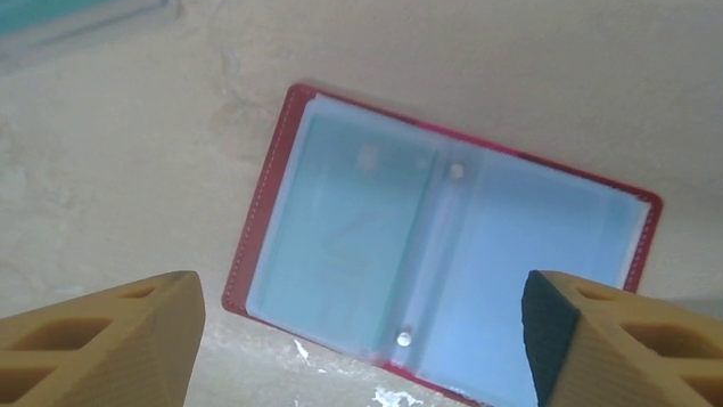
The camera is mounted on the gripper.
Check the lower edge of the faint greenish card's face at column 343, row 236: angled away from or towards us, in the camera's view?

away

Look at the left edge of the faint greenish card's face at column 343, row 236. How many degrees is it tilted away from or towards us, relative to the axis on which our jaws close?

away by 6°

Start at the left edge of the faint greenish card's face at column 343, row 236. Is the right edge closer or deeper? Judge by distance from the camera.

closer

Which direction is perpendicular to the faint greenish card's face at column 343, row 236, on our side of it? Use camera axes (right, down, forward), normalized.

(-0.12, 0.12, -0.99)

